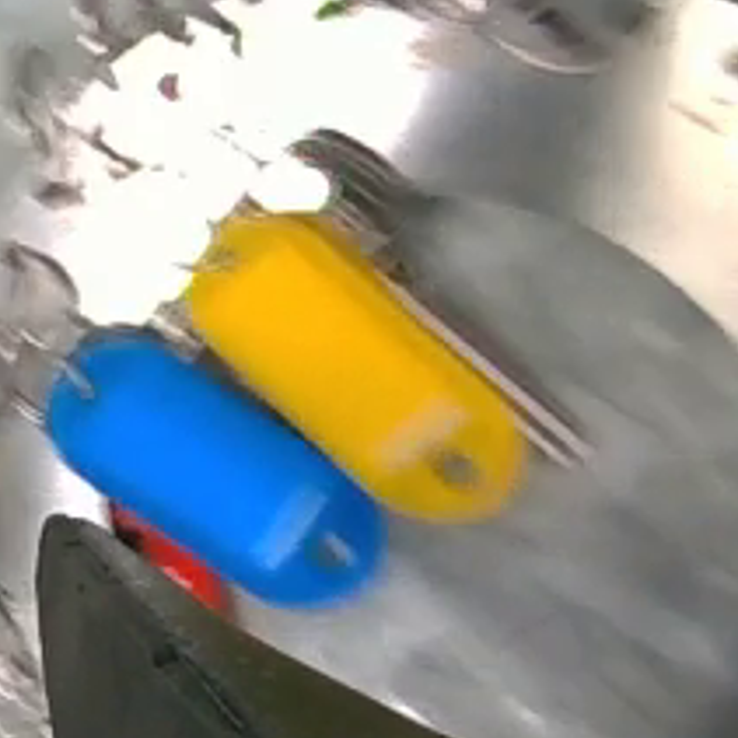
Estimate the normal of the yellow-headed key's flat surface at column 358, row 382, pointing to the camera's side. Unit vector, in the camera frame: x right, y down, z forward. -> (-0.22, 0.33, -0.92)
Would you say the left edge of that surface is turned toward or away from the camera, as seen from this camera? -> Away from the camera
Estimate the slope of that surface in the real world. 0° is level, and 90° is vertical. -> 8 deg
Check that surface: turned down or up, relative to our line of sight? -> Down
